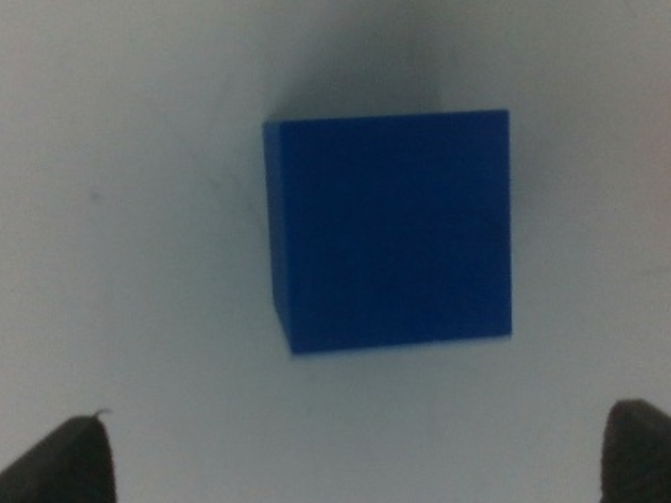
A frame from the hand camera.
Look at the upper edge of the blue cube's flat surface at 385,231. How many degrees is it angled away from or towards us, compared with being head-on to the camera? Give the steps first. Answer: Normal (right, down, forward): x=0.14, y=0.16, z=-0.98
Result: towards by 8°
